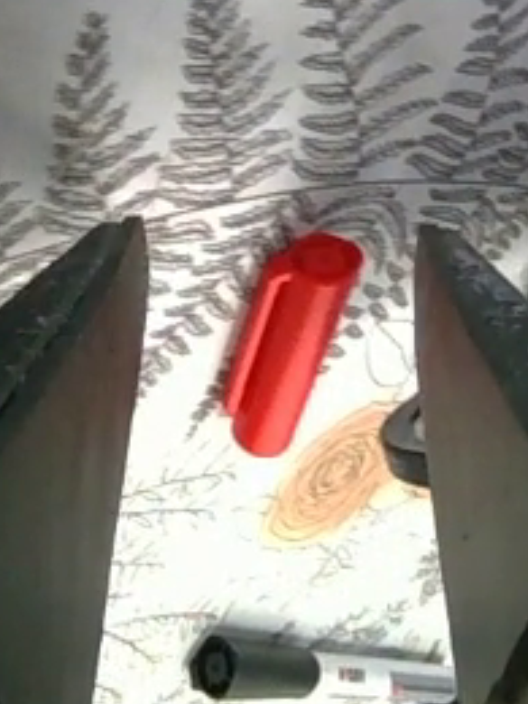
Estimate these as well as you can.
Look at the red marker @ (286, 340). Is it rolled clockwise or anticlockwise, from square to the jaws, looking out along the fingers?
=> Clockwise
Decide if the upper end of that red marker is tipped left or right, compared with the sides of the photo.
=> Right
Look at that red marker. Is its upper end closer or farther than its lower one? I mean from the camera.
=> Closer
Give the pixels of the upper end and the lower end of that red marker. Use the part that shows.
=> (323, 232) and (247, 452)
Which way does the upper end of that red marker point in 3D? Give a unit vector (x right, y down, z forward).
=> (0.24, -0.72, -0.65)
